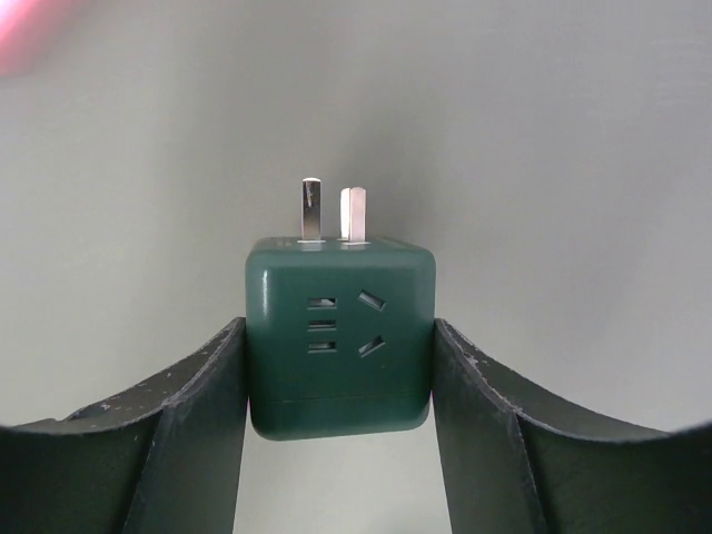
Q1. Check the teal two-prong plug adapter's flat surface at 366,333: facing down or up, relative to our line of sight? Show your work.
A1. Normal (right, down, forward): (0.16, 0.11, -0.98)
Result: down

